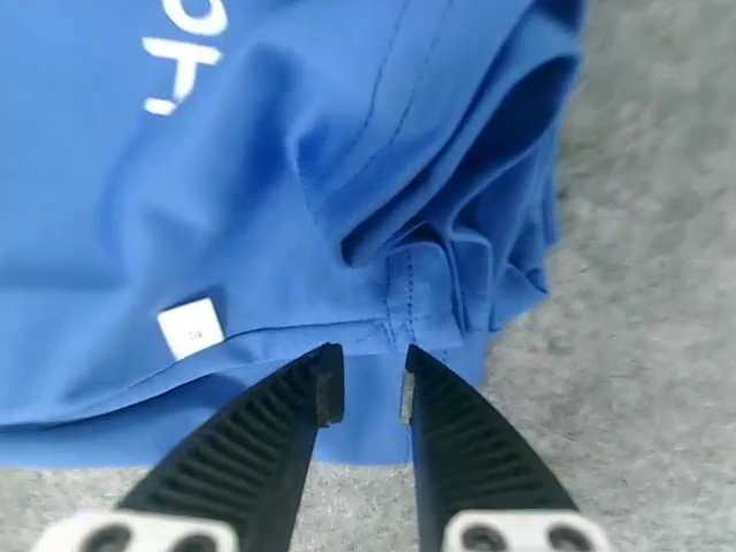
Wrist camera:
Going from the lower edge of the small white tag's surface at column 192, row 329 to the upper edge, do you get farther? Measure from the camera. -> Nope
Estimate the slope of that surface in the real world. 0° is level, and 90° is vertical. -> 4 degrees
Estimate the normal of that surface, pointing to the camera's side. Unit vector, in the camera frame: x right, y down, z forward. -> [0.03, 0.38, -0.92]
